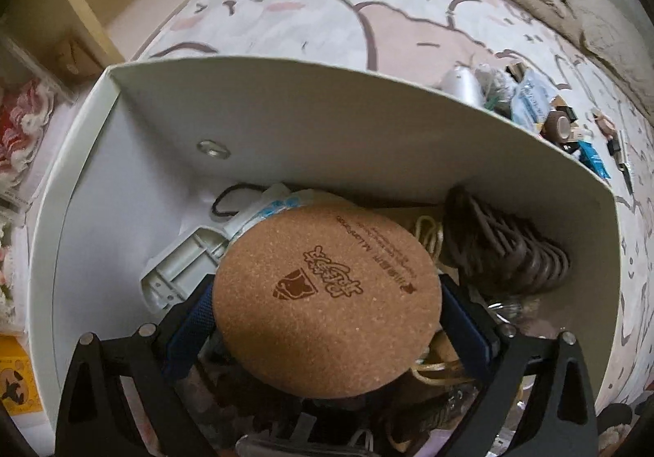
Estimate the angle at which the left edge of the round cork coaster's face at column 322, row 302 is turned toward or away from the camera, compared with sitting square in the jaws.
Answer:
0 degrees.
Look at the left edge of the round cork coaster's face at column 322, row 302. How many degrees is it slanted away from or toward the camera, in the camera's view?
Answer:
1 degree toward.
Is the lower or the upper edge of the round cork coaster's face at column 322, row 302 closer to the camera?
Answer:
Lower.
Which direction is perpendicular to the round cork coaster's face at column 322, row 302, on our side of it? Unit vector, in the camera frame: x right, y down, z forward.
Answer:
x=0.03, y=-0.56, z=-0.83
